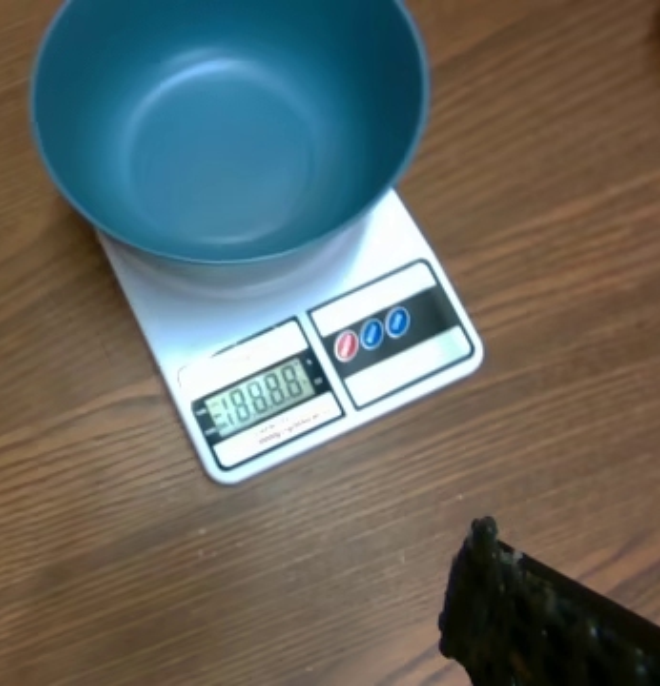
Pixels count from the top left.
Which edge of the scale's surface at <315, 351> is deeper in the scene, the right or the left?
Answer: the right edge
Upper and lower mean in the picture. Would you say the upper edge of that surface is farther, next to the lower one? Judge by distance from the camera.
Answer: yes
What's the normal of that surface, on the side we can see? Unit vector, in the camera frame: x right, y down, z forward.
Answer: [0.20, -0.15, -0.97]
